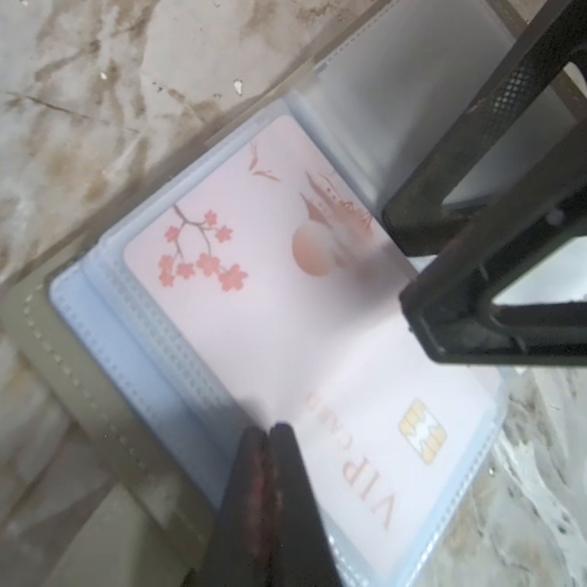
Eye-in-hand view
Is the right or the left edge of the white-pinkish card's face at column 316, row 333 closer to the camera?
left
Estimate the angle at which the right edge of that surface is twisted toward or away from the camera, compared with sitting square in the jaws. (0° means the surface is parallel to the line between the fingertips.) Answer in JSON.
{"direction": "away", "degrees": 21}
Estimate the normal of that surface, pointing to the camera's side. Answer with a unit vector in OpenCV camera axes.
[0.40, -0.12, -0.91]
